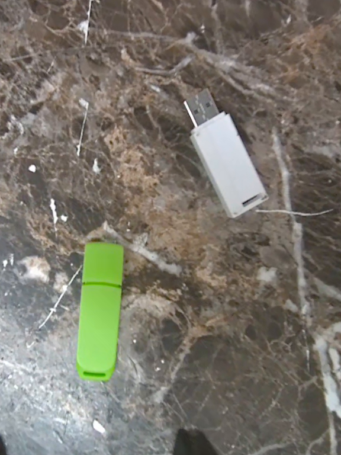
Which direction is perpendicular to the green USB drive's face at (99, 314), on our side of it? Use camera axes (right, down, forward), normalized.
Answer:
(0.18, 0.04, -0.98)
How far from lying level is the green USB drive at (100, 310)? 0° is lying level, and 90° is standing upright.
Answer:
1 deg
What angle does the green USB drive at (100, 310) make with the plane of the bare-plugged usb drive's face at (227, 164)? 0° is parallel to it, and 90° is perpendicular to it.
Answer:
0 deg
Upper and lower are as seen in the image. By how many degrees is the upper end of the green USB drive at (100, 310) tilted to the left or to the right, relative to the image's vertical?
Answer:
5 deg right
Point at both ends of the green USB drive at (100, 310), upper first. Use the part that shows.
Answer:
(106, 243) and (94, 380)
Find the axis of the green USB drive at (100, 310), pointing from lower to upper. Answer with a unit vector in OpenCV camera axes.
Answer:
(0.10, -0.99, -0.02)
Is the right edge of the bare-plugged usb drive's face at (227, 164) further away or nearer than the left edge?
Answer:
further away
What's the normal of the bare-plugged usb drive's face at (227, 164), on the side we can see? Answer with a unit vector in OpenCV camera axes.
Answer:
(0.15, 0.04, -0.99)
